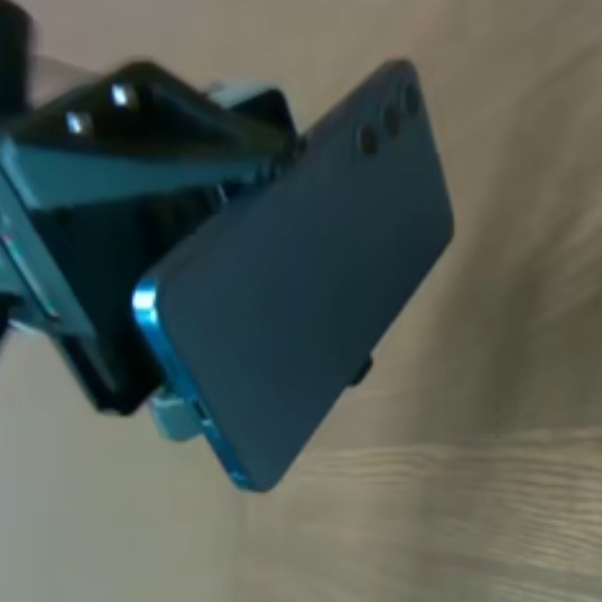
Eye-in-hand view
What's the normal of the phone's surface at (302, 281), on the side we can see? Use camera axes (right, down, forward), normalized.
(0.80, 0.01, -0.61)
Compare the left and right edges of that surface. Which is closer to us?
left
